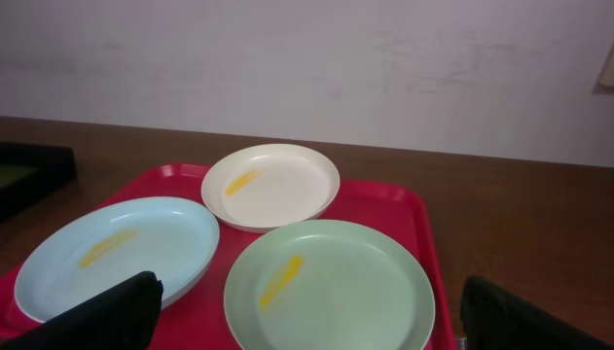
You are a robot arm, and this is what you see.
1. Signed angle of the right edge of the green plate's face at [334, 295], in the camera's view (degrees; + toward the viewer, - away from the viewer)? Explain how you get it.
Normal (right, down, forward): [0.01, -0.86, -0.52]
Result: -4
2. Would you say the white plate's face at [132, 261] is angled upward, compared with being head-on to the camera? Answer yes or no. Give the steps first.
Normal (right, down, forward): [0.01, -0.86, -0.51]
Result: yes
